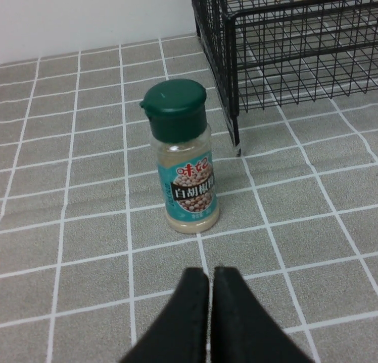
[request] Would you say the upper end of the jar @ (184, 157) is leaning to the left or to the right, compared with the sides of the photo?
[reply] To the left.
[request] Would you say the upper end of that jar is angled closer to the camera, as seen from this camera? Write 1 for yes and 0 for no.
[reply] 1
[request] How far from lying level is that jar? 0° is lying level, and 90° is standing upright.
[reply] 88°.
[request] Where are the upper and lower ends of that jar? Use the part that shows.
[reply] (173, 79) and (195, 233)
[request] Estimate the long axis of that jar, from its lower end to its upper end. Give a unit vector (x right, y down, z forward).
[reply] x=-0.11, y=-0.77, z=-0.63
